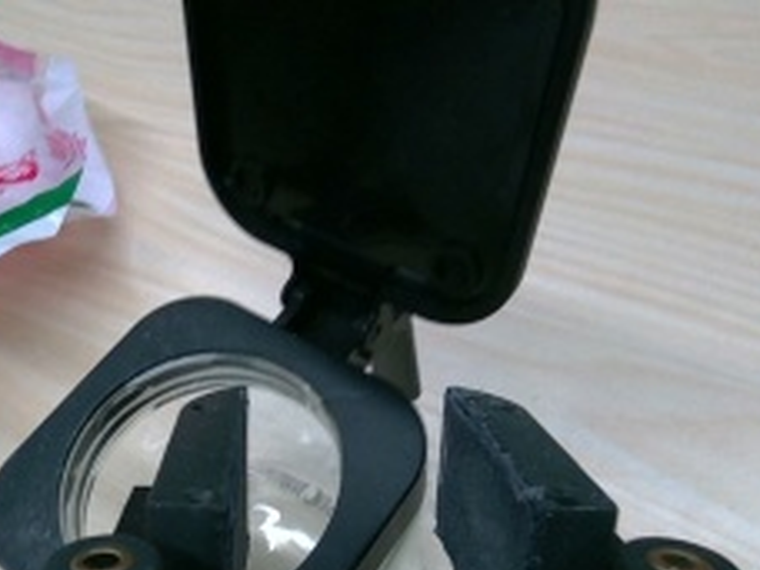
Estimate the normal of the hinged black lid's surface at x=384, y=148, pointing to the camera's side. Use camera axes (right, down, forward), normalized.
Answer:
(-0.57, 0.49, -0.65)
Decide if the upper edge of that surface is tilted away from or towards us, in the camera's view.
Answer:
Towards us
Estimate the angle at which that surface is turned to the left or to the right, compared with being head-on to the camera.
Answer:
38° to the left
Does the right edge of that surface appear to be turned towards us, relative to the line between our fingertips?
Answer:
Yes
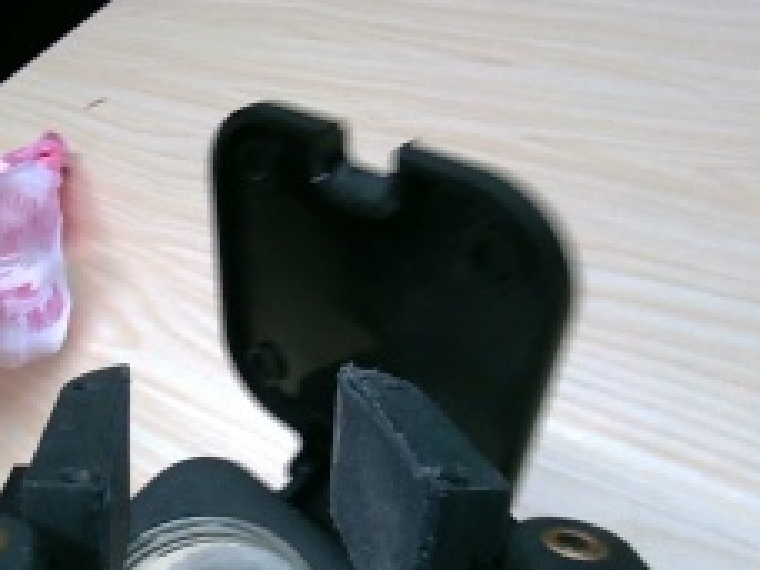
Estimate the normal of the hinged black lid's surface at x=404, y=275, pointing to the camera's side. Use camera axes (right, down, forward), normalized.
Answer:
(-0.63, 0.44, -0.64)
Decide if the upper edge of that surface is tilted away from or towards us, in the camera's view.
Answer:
Towards us
